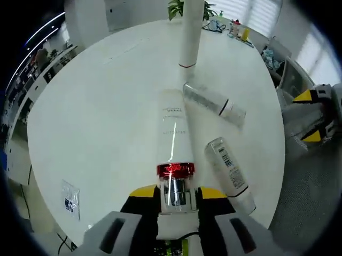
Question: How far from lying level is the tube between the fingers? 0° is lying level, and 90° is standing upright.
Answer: 6 degrees.

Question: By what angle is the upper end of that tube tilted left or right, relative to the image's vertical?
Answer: Left by 4 degrees.

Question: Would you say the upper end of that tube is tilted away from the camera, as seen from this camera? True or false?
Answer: True.

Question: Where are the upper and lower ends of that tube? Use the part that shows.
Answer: (x=170, y=89) and (x=178, y=213)

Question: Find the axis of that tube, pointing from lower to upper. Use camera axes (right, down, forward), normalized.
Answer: x=-0.04, y=-0.83, z=0.56

